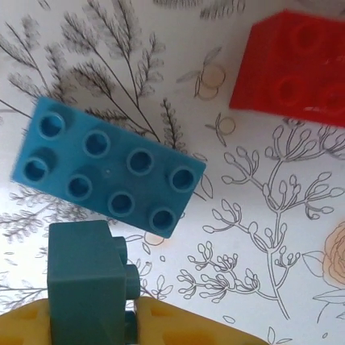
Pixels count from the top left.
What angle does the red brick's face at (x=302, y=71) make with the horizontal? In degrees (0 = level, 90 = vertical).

5 degrees

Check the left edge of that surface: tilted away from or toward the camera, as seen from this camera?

Toward the camera

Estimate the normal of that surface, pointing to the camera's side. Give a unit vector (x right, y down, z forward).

[0.17, 0.20, -0.96]

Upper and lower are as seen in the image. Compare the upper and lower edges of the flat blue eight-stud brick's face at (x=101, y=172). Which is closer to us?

The upper edge

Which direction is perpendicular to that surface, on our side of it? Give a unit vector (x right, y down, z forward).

[0.25, 0.17, -0.95]

